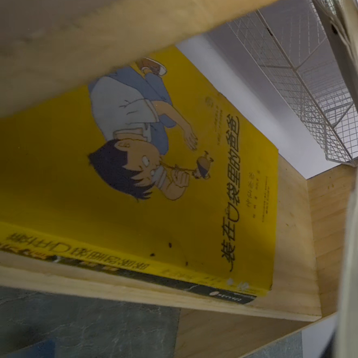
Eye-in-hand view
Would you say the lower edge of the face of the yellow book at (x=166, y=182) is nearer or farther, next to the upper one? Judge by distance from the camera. nearer
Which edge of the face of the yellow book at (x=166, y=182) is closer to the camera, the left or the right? the left edge
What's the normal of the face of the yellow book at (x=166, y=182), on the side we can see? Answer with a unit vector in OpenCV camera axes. x=0.69, y=-0.26, z=-0.67
